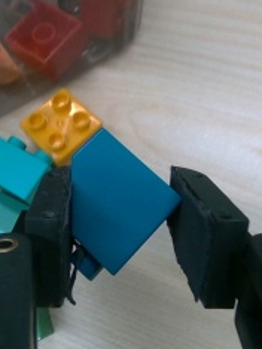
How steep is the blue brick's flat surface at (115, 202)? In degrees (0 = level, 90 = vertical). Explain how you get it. Normal (right, down, forward): (0.01, -0.22, -0.98)
Up: (-0.02, -0.34, -0.94)
Result: 7°
